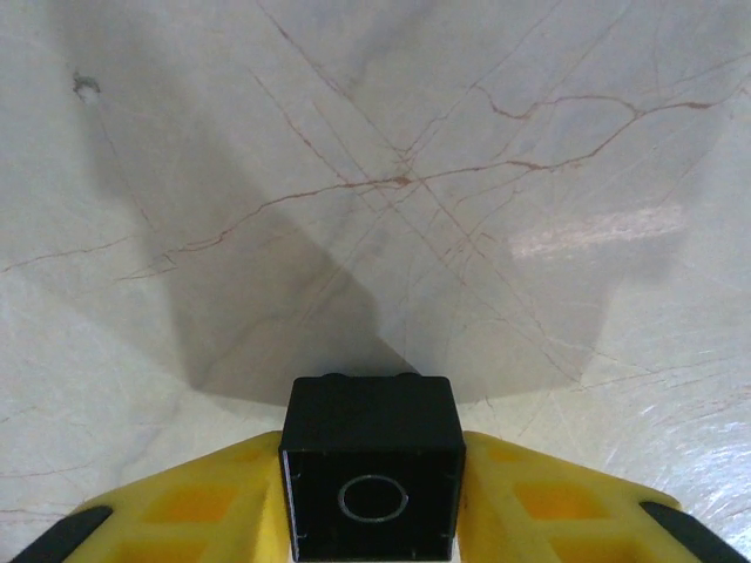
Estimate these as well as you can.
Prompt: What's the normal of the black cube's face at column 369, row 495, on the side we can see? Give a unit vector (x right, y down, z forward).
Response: (0.02, 0.34, -0.94)

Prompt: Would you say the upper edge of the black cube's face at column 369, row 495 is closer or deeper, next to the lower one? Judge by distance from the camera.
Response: Closer.

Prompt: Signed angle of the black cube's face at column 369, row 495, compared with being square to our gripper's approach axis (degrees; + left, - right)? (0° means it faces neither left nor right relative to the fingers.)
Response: -1

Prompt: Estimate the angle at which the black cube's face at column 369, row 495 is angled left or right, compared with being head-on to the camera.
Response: 1 degree right.

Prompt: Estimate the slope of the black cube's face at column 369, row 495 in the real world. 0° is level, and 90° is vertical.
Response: 6 degrees.

